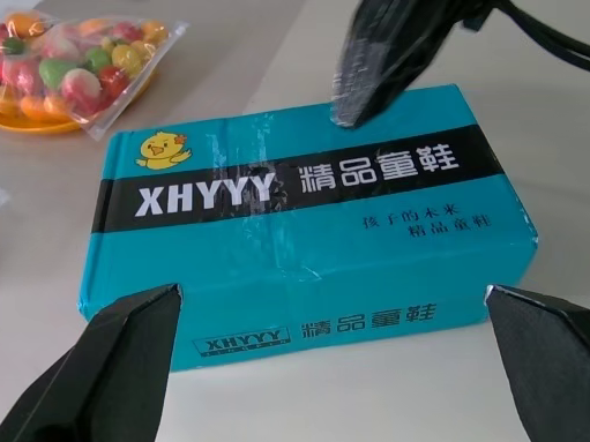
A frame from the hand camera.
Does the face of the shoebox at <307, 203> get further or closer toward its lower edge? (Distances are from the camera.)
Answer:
Closer
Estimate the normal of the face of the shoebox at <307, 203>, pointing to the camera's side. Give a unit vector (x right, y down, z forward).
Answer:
x=-0.10, y=-0.64, z=-0.76
